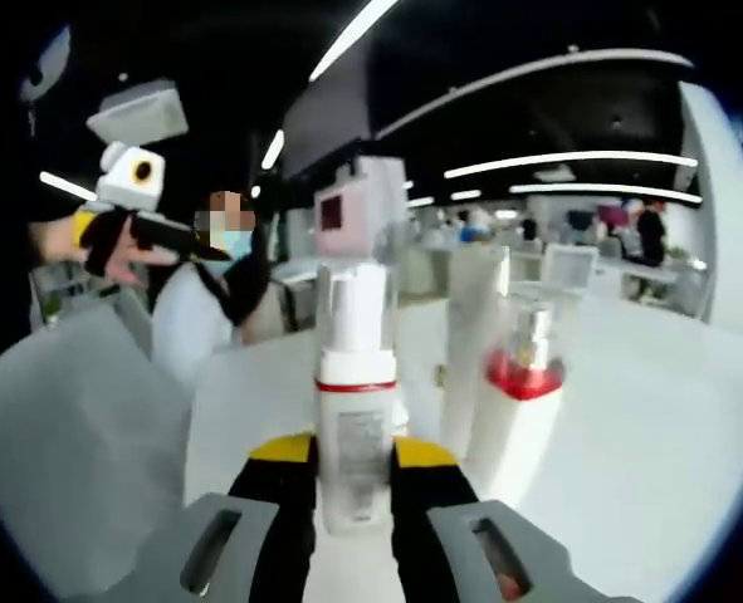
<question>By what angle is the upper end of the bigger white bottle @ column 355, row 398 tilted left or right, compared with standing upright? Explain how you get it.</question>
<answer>Ends: upper column 357, row 260; lower column 353, row 535
Axis, lower to upper (right, down, forward): x=0.02, y=-1.00, z=-0.04
Up: x=-0.08, y=-0.97, z=-0.22
Result: Right by 7°</answer>
